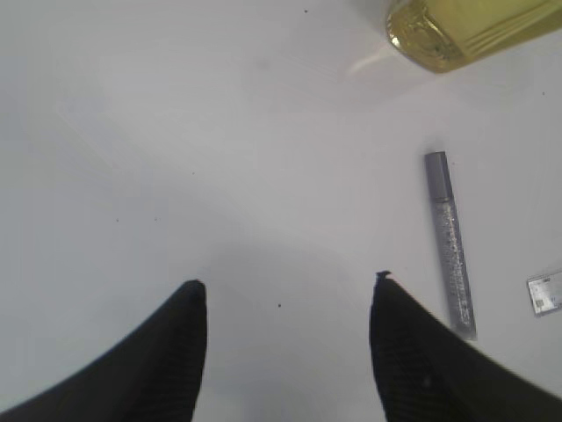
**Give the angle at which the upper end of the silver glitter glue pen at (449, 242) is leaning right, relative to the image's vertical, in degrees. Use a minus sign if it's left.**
-9

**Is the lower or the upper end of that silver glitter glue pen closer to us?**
Upper

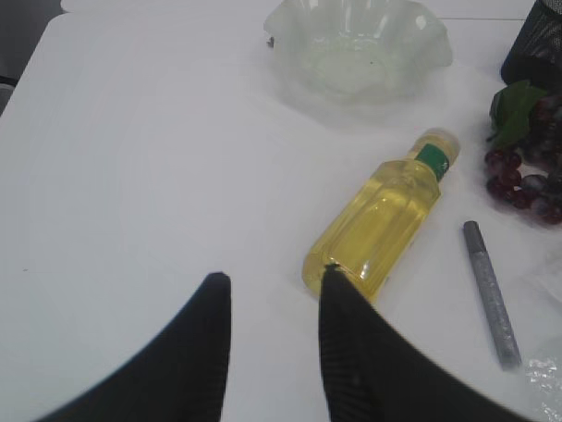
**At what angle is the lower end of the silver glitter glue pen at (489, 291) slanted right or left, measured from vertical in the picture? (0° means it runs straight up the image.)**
Right by 17°

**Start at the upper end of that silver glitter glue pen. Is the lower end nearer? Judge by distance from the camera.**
Yes

